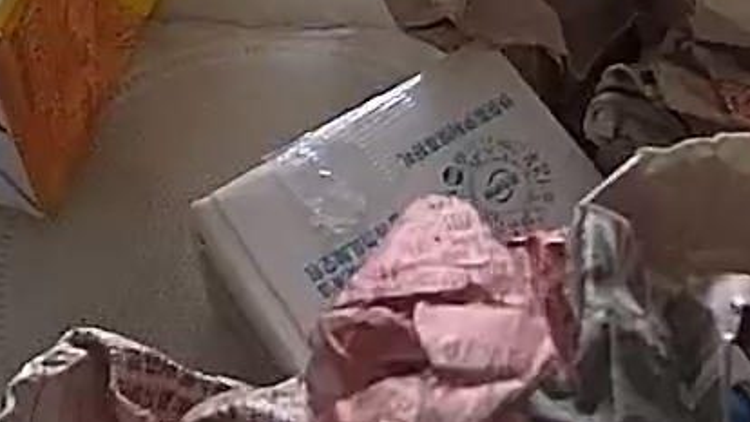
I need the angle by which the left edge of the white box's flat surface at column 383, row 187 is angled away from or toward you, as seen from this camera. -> 5 deg toward me
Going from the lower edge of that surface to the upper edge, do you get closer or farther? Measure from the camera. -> farther
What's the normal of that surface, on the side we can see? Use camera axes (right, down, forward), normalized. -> (0.08, -0.39, -0.92)
